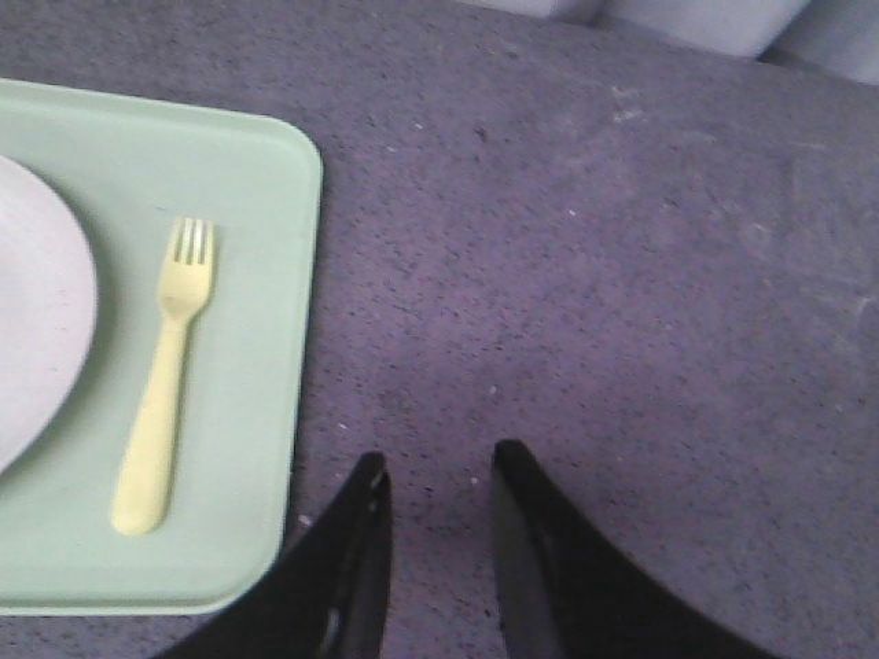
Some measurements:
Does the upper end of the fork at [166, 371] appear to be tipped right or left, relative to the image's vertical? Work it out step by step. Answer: Ends: upper [197, 218]; lower [132, 535]
Result: right
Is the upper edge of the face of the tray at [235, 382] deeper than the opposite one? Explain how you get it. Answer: Normal (right, down, forward): (0.21, -0.37, -0.91)
Result: yes
